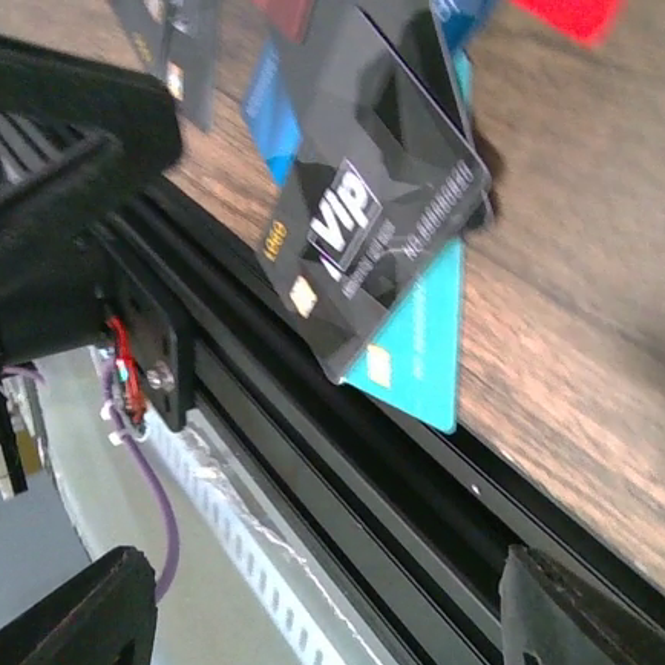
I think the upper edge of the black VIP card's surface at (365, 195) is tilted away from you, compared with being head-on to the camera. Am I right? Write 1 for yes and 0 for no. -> 0
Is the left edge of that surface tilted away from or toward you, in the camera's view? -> away from me
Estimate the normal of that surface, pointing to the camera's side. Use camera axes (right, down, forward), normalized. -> [-0.80, 0.23, -0.55]
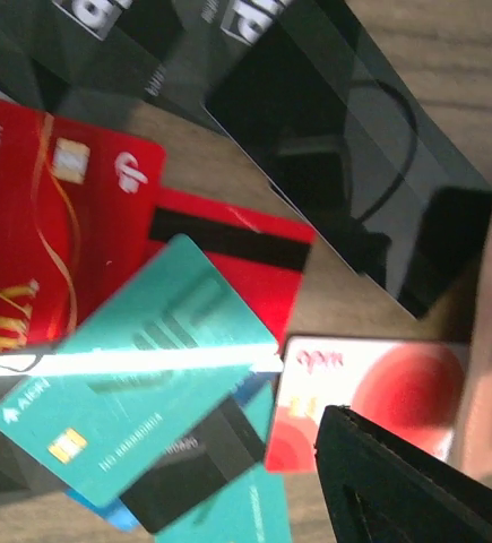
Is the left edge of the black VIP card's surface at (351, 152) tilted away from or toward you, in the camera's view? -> toward me
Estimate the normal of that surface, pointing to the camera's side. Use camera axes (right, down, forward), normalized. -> [0.42, 0.20, -0.89]
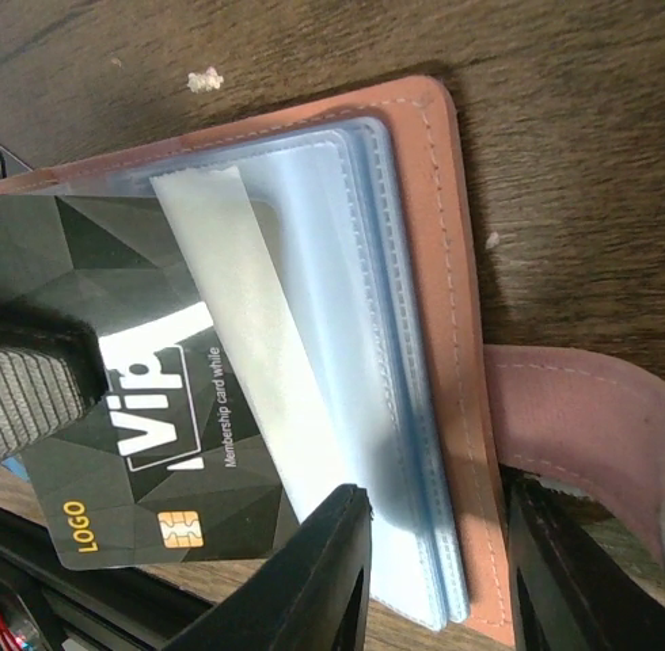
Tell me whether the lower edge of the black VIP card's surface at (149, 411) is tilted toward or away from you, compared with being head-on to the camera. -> away from me
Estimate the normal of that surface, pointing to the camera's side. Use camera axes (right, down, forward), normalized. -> [-0.07, 0.35, -0.93]
